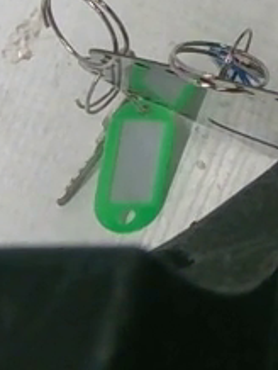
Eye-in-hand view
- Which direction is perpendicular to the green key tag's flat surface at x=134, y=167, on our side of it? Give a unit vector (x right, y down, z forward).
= [-0.23, -0.07, -0.97]
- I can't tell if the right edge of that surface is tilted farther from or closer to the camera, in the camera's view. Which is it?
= Closer
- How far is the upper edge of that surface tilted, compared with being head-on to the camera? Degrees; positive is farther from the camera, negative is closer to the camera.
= 5
